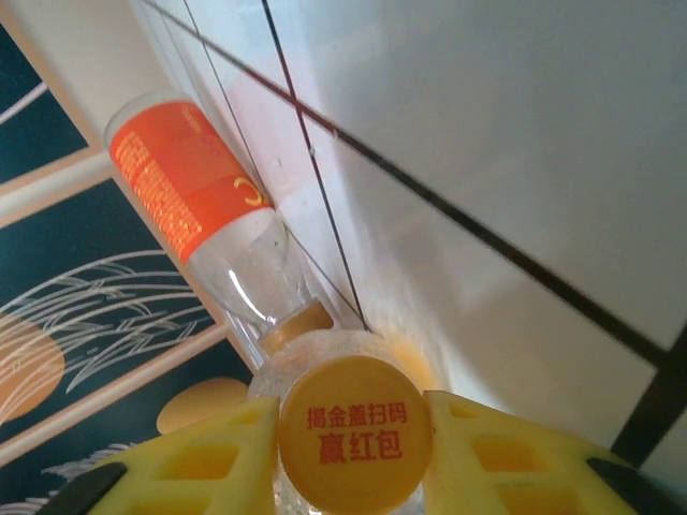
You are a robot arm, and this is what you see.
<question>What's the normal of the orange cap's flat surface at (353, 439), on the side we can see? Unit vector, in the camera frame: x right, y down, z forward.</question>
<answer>(-0.03, -0.30, -0.95)</answer>
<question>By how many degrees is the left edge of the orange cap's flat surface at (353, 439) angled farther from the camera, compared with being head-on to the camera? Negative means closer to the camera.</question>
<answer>1</answer>
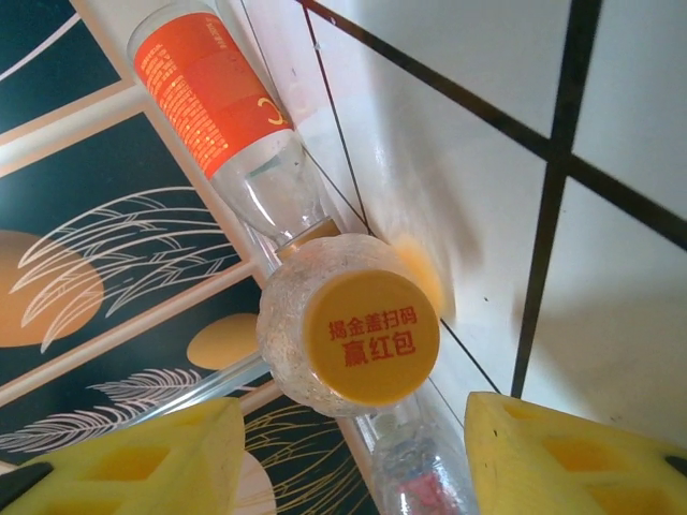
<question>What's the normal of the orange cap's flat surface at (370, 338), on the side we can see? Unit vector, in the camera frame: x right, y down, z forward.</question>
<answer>(0.02, -0.04, -1.00)</answer>
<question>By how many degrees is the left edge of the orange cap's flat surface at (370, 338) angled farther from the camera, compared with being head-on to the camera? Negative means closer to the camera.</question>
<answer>-5</answer>
